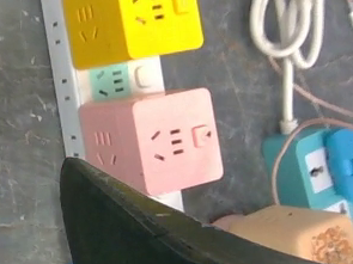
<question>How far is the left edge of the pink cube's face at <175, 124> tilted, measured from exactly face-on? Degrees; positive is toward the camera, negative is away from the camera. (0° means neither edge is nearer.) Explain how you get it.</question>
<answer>Normal (right, down, forward): [0.67, -0.02, -0.75]
Result: 42</answer>
